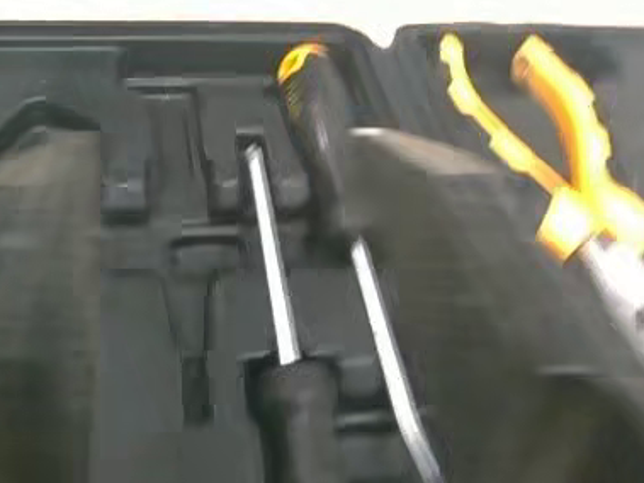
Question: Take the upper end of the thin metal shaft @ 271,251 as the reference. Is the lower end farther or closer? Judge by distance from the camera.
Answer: Closer

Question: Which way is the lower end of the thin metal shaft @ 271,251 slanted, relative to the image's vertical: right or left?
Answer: Right

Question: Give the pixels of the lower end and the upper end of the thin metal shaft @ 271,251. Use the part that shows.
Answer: 290,364 and 253,146

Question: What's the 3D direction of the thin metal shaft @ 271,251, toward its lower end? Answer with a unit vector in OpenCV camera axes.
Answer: (0.18, 0.81, -0.55)

